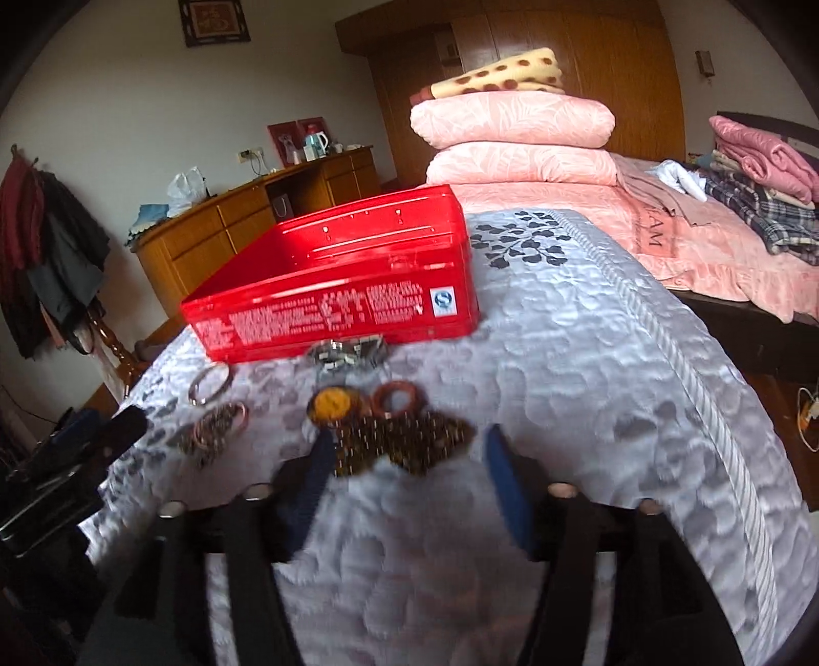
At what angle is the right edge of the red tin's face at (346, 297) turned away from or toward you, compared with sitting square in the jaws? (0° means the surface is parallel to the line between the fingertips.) toward by 4 deg
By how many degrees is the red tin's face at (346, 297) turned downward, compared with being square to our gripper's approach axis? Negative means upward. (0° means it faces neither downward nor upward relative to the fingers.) 23
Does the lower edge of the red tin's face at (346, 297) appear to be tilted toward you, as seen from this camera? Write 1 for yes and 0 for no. 0
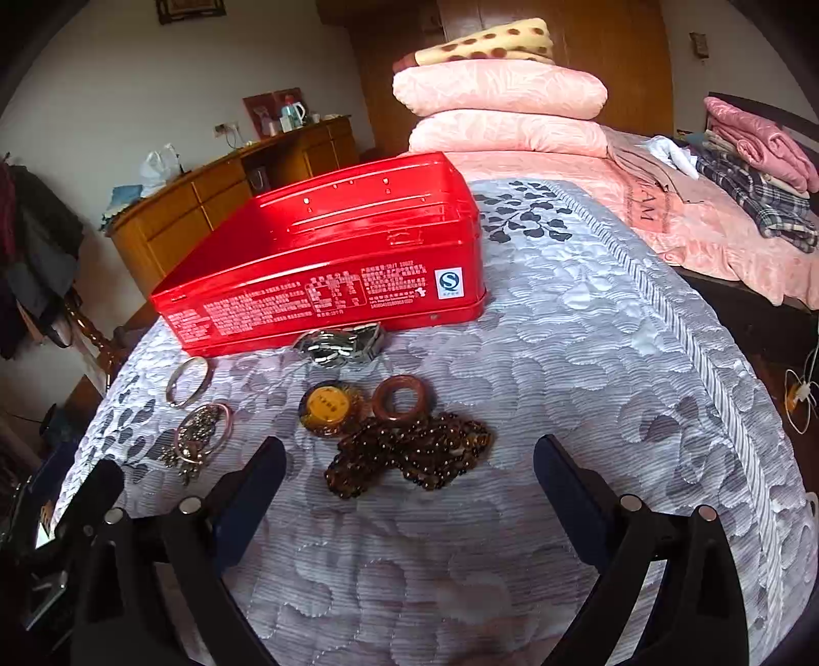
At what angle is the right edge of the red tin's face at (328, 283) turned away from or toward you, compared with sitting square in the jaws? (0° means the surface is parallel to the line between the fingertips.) 0 deg
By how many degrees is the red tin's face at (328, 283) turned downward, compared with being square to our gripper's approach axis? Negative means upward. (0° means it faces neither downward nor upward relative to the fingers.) 29
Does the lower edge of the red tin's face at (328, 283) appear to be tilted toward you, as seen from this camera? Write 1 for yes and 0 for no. 0
